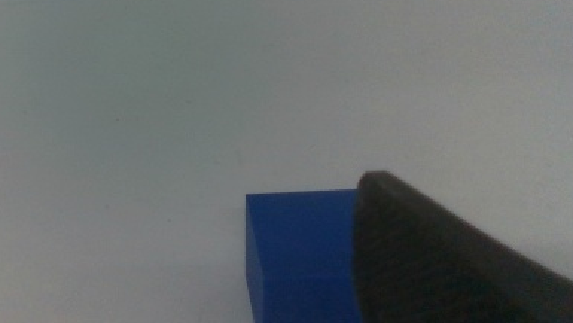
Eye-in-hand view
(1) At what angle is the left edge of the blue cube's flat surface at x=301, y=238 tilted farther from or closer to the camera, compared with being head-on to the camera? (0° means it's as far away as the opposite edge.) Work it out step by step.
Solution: Normal (right, down, forward): [0.03, -0.78, -0.62]
Result: closer to the camera by 4 deg
